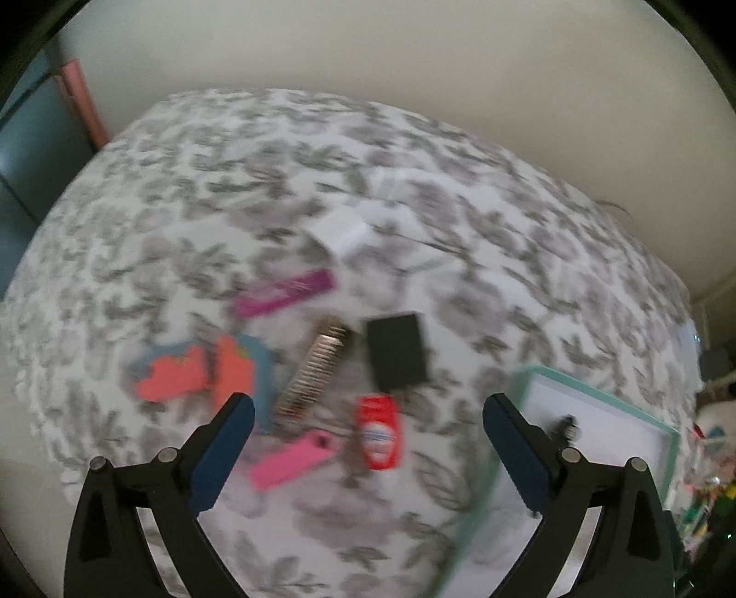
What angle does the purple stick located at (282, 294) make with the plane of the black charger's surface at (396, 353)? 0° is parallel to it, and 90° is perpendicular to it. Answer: 2 degrees.
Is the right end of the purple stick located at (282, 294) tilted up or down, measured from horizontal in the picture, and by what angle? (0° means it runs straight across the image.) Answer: 19 degrees up.
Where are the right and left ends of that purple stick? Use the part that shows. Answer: (333, 276) and (232, 312)
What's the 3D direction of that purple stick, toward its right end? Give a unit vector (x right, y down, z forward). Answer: (0.93, -0.32, 0.18)
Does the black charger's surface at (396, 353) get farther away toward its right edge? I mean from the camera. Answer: Yes.
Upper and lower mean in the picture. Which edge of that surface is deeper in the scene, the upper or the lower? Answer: The upper edge.
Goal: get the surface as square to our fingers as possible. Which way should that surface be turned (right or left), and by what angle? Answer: Turn it 6 degrees left.
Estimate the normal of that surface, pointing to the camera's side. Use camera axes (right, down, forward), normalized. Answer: (0.11, -0.32, -0.94)
